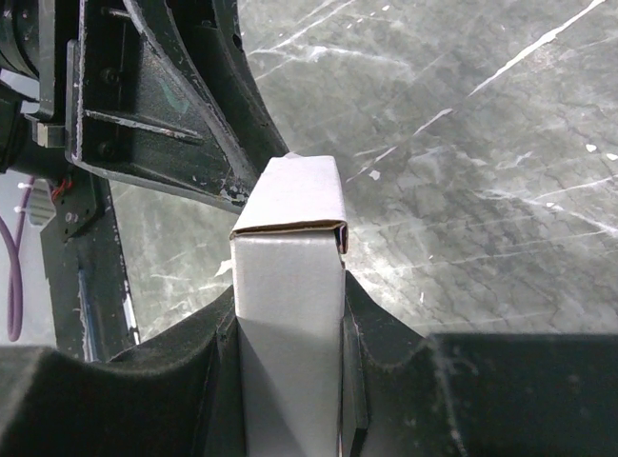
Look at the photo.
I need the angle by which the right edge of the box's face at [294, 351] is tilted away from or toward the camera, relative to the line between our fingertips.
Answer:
1° toward
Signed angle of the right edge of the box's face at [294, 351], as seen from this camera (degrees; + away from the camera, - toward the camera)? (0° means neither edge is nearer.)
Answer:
-5
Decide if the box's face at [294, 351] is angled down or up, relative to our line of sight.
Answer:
down
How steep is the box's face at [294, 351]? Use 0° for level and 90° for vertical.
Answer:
40°
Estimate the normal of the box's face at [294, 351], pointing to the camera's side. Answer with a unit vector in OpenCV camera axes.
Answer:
[-0.04, 0.28, -0.96]
